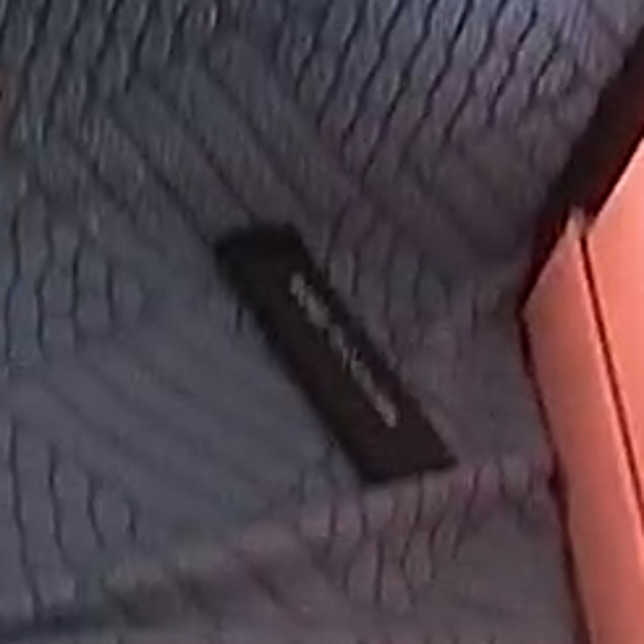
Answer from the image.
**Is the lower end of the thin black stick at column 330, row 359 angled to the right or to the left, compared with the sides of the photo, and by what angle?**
right by 35°

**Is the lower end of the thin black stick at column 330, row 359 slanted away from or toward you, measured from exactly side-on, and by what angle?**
toward by 30°

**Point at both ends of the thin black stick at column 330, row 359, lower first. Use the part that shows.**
column 422, row 491 and column 237, row 227

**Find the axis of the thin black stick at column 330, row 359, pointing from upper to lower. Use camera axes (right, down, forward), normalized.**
(0.50, 0.70, -0.51)

